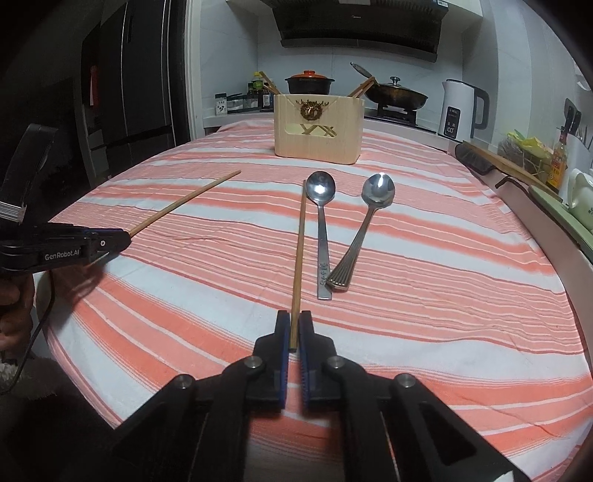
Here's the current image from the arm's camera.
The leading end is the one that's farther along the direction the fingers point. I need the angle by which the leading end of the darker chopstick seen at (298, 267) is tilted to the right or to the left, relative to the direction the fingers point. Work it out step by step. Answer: Ends: upper (305, 180); lower (291, 353)
Axis, lower to upper (right, down, forward): x=0.06, y=-0.57, z=0.82
Fingers: x=-0.02, y=-0.19, z=0.98
Result: 4 degrees right
